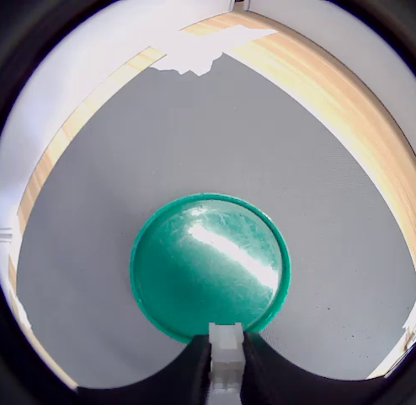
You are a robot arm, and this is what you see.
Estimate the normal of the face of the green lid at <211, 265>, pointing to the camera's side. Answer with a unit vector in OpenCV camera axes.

x=-0.03, y=-0.13, z=-0.99

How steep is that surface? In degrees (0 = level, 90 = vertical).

1 degree

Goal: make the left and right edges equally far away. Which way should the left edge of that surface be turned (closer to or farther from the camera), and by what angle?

Turn it 1 degree closer to the camera

